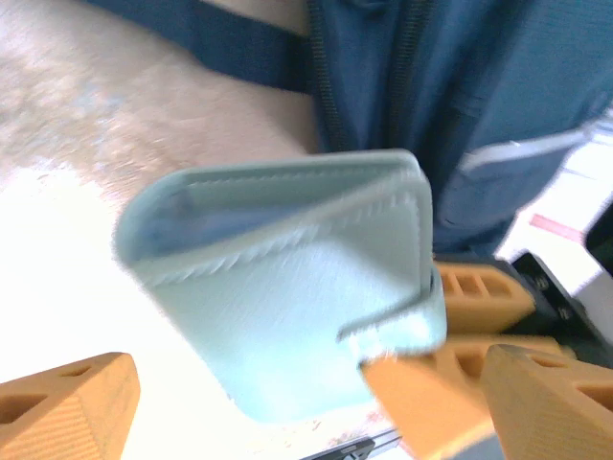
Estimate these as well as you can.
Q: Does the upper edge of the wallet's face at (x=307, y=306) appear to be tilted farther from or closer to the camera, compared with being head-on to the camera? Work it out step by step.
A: Normal (right, down, forward): [0.21, 0.66, -0.72]
Result: Closer to the camera
